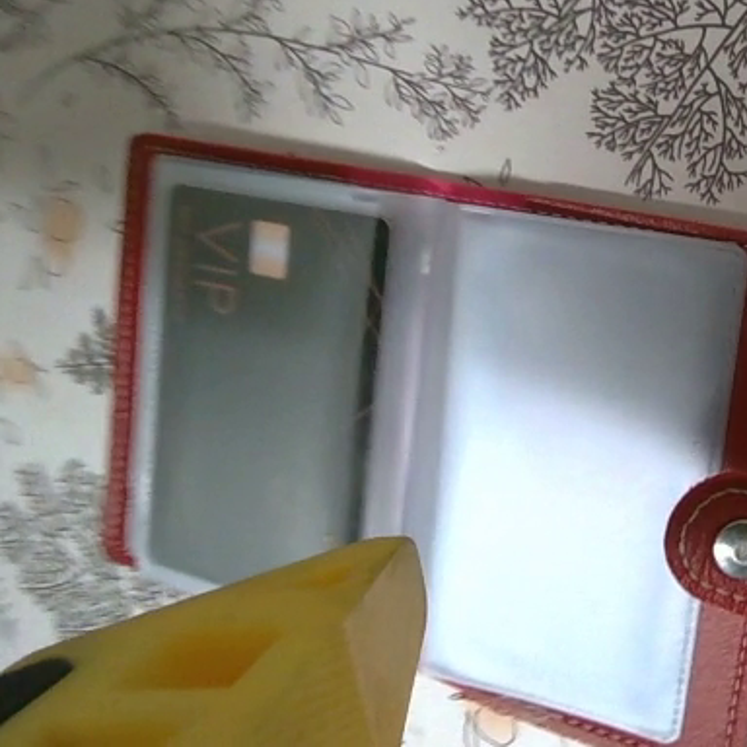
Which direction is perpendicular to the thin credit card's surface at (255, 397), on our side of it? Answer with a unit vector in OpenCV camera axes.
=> (-0.60, 0.16, -0.79)
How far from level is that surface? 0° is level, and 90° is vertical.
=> 1 deg.
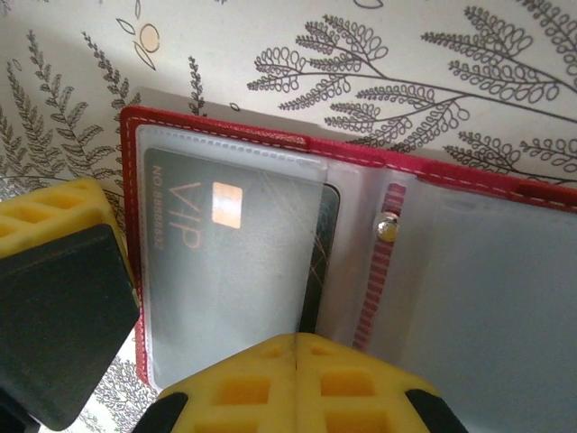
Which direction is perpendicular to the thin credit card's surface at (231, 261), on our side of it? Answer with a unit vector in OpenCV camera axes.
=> (-0.41, 0.30, -0.86)
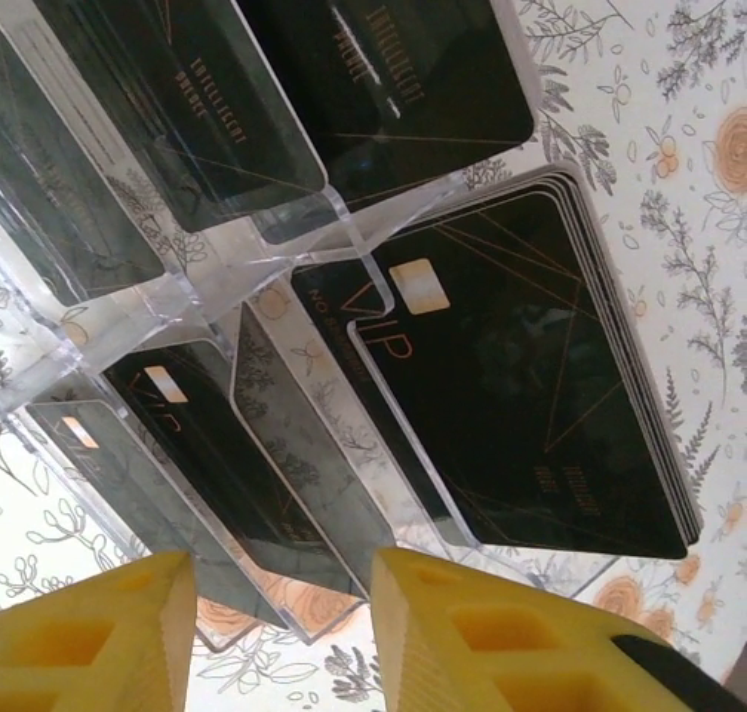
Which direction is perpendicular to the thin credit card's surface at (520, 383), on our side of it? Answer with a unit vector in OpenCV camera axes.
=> (-0.39, 0.58, -0.71)
